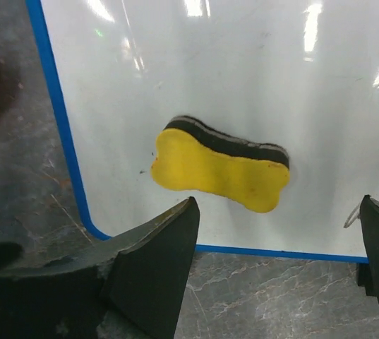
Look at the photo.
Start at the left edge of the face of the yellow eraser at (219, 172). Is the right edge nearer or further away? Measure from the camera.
nearer
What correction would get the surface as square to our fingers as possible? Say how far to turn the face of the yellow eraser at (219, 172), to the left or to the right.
turn it 1 deg left
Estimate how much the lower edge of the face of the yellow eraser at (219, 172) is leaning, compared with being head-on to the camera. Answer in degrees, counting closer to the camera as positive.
-31
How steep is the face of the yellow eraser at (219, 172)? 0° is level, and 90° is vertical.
42 deg
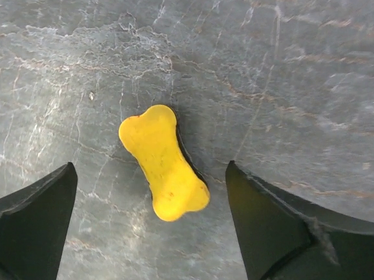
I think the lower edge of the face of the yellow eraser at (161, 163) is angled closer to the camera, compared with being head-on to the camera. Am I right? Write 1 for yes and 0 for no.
0
